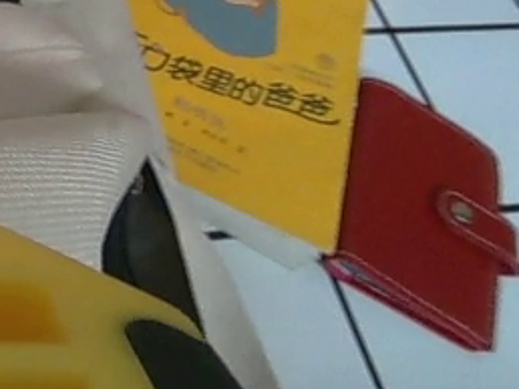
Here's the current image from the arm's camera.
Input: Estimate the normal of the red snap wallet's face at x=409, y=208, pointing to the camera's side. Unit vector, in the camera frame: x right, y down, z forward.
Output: x=0.57, y=-0.30, z=-0.76
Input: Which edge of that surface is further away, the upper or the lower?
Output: Upper.
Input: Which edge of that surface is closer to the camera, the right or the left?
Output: Left.
